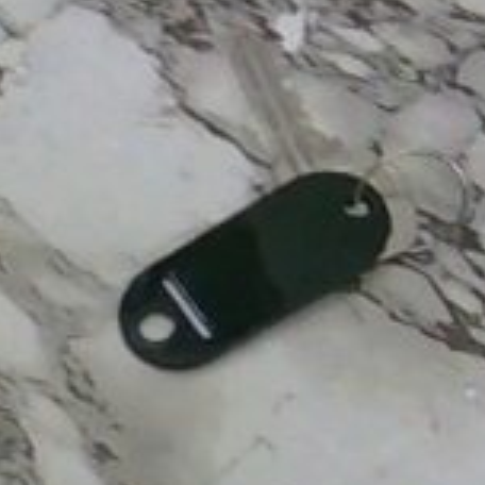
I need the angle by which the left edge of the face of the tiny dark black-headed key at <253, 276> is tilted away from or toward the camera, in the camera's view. 0 deg
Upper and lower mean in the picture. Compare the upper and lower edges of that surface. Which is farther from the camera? Upper
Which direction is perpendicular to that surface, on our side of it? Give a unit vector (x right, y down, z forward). (0.00, -0.41, -0.91)
